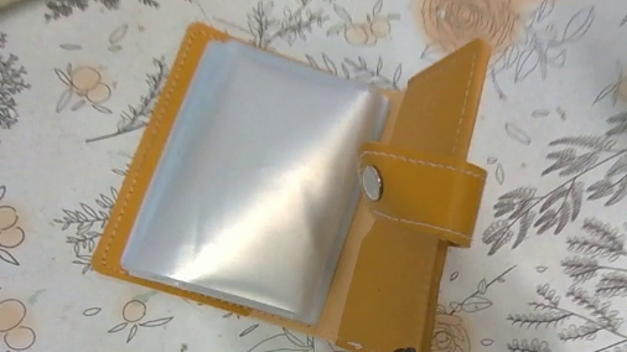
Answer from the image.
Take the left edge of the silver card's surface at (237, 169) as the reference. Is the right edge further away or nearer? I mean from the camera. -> nearer
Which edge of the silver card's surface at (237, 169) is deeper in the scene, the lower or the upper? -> the upper edge
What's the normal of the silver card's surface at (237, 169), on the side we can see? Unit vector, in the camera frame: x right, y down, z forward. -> x=-0.20, y=-0.38, z=-0.90
